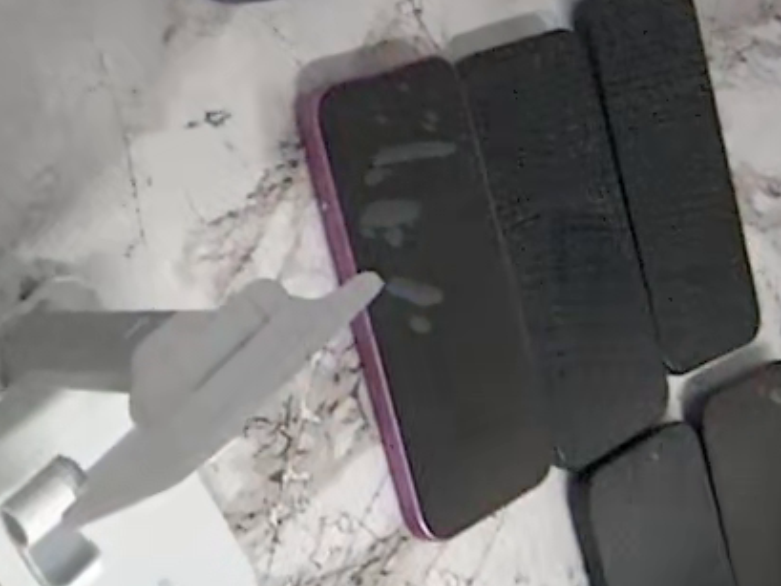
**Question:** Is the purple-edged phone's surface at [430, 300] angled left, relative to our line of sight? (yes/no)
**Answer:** No

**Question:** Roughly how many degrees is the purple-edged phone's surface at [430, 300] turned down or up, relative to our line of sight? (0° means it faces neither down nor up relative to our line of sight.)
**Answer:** 7° up

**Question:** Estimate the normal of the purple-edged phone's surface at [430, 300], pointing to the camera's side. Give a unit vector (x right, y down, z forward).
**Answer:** x=0.68, y=-0.09, z=-0.73

